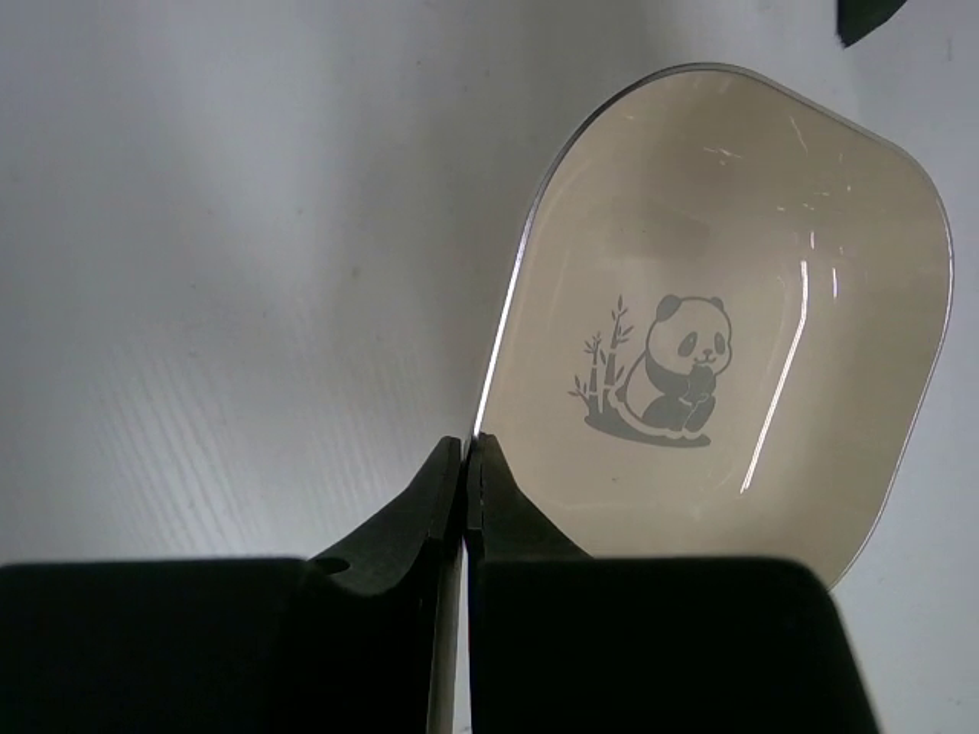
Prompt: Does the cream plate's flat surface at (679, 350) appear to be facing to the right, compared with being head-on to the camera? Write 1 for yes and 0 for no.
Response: 1

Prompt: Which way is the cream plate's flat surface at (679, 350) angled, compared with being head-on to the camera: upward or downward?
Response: Downward.

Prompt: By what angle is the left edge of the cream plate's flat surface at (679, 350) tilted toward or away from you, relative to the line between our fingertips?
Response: Toward me by 12 deg.

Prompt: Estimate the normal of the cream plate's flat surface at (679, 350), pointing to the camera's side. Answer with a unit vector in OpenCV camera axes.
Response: x=0.20, y=0.17, z=-0.96

